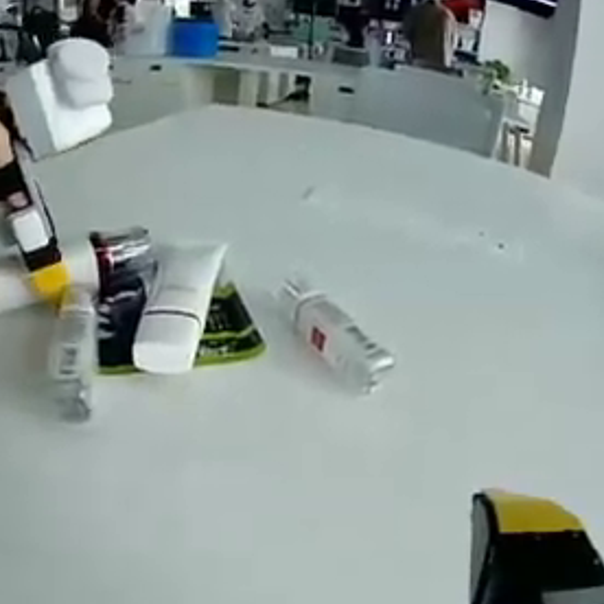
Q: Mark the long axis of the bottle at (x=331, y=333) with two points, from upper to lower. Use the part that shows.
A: (x=284, y=284) and (x=378, y=383)
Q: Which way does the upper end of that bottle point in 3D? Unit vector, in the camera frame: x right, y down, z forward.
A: (-0.53, -0.55, 0.64)
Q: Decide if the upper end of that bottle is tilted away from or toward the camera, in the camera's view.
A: Away.
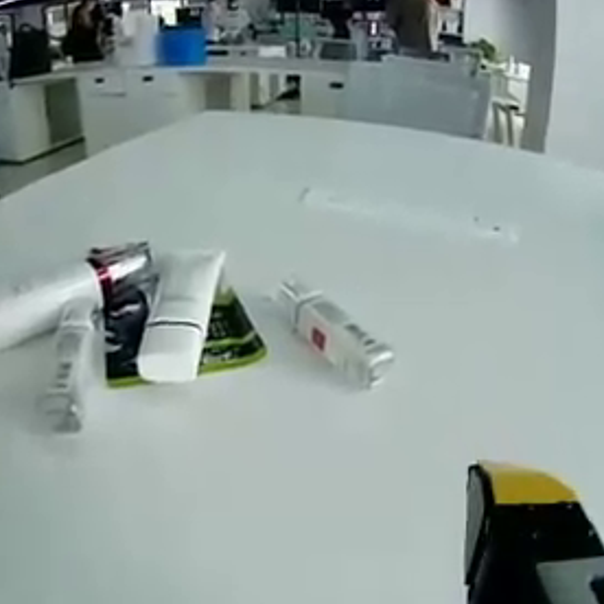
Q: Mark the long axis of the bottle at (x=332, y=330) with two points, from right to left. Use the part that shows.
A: (x=382, y=376) and (x=281, y=285)
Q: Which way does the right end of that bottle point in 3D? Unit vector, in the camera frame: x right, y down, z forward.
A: (0.57, 0.50, -0.66)
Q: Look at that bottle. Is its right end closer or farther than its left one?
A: Closer.
